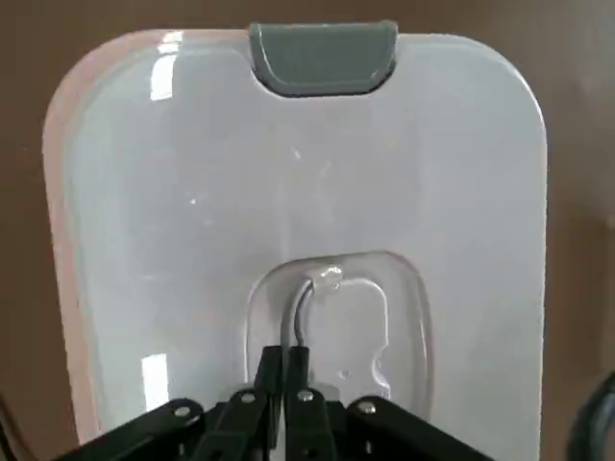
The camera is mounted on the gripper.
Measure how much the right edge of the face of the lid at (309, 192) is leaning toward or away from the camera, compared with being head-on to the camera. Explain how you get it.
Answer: Normal (right, down, forward): (0.20, 0.11, -0.97)
Result: 12 degrees away from the camera
